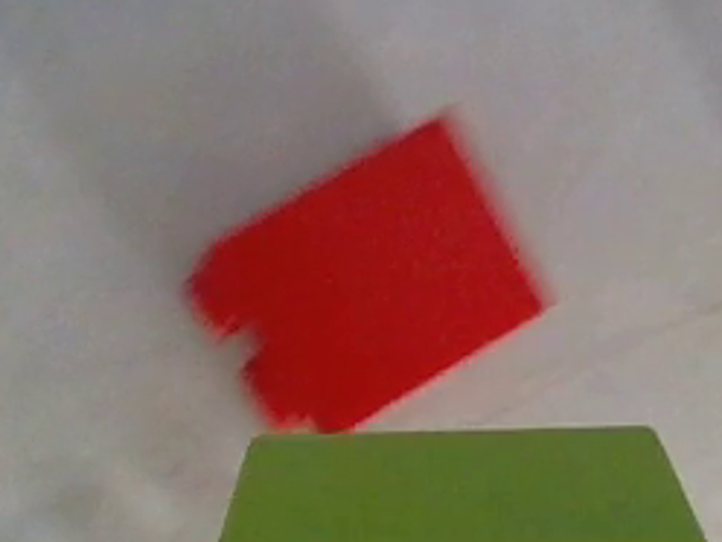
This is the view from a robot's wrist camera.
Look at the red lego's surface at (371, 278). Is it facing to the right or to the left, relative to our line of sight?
To the right
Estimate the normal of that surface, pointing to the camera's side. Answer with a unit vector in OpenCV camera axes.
(0.14, 0.04, -0.99)
